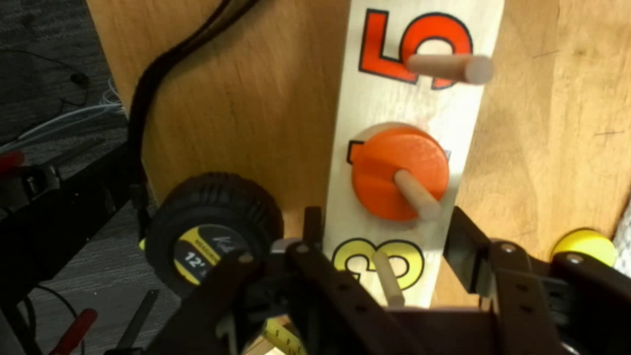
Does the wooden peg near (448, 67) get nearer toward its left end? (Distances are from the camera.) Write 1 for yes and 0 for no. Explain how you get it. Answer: Ends: left (405, 63); right (493, 71)
Axis, right to left (right, down, forward): (-0.05, -0.32, 0.94)
Result: 0
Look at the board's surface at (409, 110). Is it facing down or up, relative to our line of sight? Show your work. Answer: Normal (right, down, forward): (0.00, 0.33, -0.94)
Result: Down.
